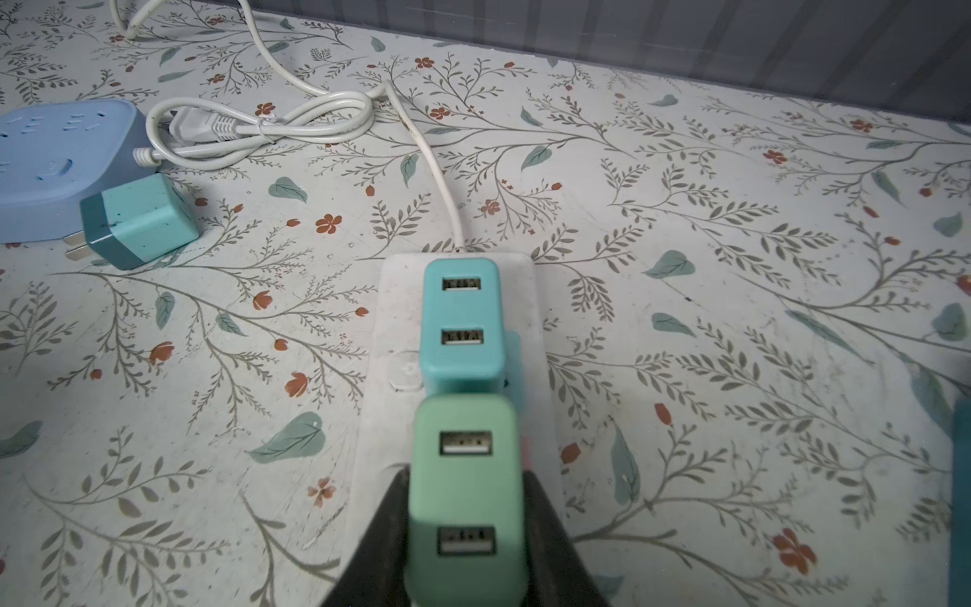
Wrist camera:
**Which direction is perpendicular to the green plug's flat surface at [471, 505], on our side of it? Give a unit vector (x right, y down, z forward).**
[0.00, -0.48, -0.88]

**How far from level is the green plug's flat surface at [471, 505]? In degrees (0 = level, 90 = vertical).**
3°.

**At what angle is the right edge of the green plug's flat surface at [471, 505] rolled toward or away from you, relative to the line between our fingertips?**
3° toward me.

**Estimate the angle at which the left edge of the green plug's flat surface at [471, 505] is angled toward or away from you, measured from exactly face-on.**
2° away from me.

